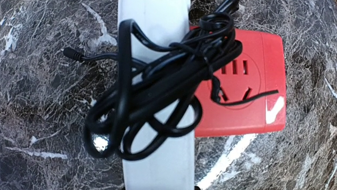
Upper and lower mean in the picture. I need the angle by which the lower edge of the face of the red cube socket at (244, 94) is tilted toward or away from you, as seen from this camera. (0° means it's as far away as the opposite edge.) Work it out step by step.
Normal (right, down, forward): (0.00, 0.04, -1.00)
Result: Away from me by 2°.
